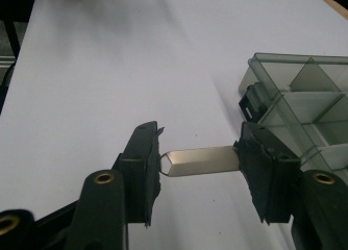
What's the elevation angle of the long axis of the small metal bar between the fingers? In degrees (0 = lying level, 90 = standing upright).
4°
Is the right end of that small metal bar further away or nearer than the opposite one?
Further away
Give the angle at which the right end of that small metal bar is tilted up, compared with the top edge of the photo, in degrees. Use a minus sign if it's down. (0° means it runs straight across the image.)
5
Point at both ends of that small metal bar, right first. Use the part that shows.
column 238, row 158 and column 160, row 164
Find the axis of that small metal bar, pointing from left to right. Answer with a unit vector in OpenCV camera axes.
[0.99, -0.05, 0.16]
